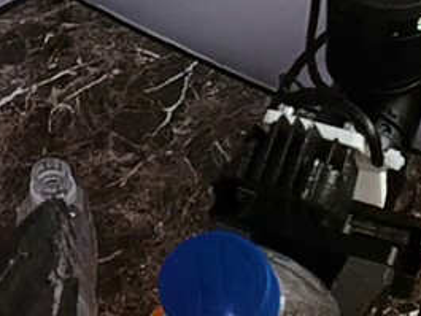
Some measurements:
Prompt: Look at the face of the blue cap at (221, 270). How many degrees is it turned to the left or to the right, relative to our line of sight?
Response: 17 deg to the left

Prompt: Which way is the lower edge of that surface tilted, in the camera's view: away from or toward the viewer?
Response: toward the viewer

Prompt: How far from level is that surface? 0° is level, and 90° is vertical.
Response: 33 deg

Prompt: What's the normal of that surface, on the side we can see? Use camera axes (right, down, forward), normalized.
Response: x=-0.29, y=-0.40, z=-0.87

